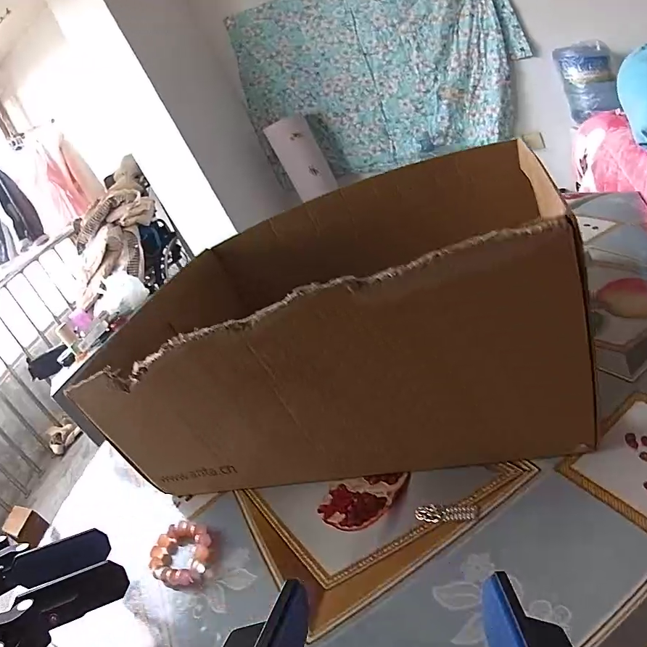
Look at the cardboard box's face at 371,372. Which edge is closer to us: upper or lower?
upper
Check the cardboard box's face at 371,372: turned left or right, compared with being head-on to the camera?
left
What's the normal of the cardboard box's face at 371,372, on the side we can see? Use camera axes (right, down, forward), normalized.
[-0.27, 0.55, -0.79]
